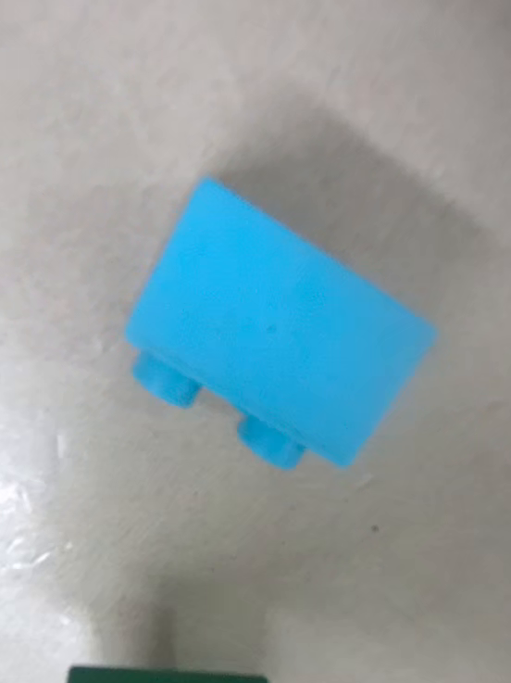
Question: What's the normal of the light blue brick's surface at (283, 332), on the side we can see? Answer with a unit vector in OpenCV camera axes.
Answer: (0.12, 0.17, -0.98)

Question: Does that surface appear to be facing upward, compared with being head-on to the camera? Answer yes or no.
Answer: no

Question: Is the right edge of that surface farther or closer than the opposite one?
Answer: farther

